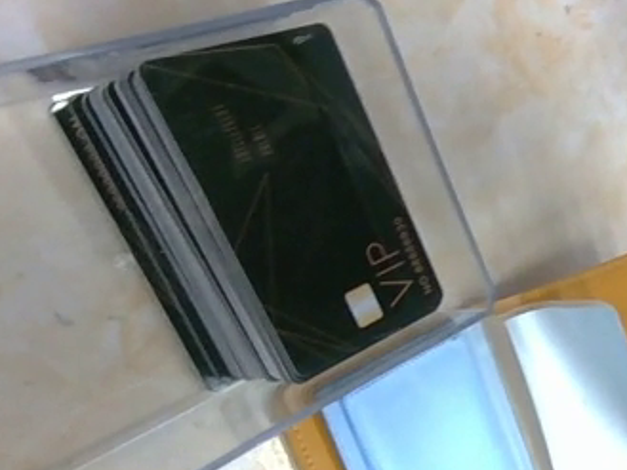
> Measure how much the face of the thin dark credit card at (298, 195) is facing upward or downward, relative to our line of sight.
Up by 6°
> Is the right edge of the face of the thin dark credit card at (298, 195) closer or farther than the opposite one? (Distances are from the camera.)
Farther
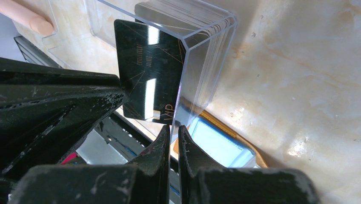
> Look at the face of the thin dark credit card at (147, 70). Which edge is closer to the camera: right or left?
Right
